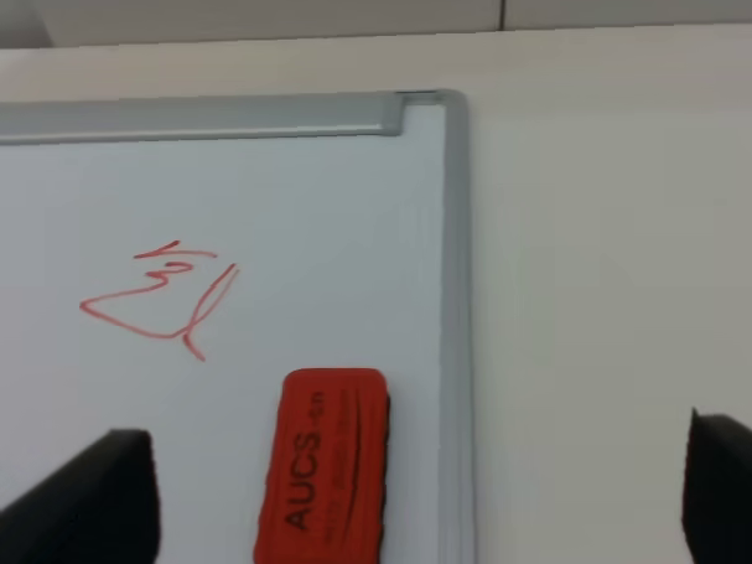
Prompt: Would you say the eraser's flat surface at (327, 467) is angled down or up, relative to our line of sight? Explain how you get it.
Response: Normal (right, down, forward): [-0.11, -0.65, -0.75]
Result: Up.

